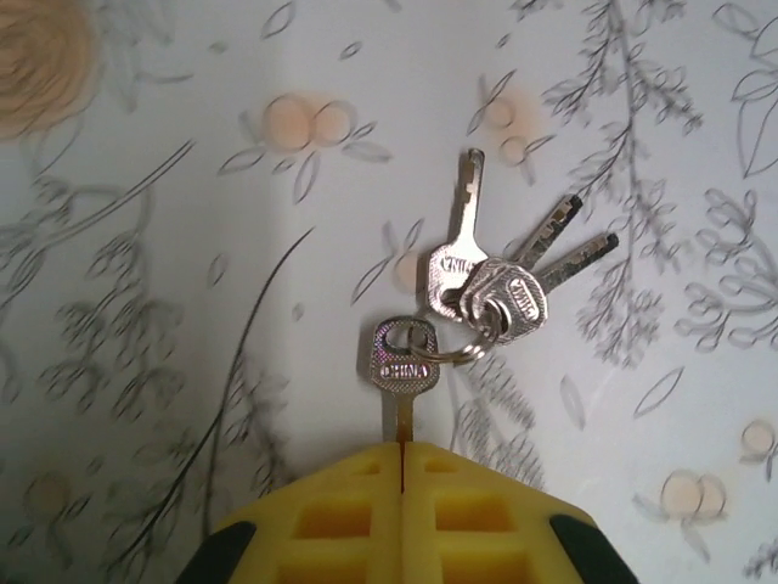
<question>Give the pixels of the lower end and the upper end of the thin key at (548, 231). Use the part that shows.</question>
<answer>(519, 265) and (578, 196)</answer>
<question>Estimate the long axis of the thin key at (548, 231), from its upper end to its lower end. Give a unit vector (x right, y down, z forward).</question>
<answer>x=-0.67, y=0.74, z=-0.08</answer>
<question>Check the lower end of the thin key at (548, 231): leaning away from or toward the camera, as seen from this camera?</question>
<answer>Toward</answer>
